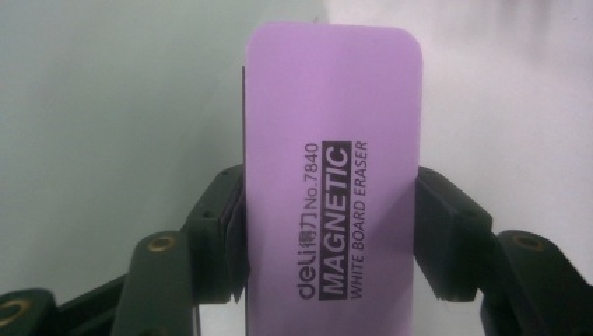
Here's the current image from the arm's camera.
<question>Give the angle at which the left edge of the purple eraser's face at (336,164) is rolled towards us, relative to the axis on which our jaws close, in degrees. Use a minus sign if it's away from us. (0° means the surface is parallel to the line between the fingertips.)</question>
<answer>4</answer>
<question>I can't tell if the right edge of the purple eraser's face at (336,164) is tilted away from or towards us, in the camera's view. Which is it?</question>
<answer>away</answer>
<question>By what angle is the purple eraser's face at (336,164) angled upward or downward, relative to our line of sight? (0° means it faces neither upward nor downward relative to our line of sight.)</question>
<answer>5° up</answer>
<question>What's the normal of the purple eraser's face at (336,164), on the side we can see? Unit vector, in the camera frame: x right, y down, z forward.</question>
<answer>x=0.08, y=-0.07, z=-0.99</answer>
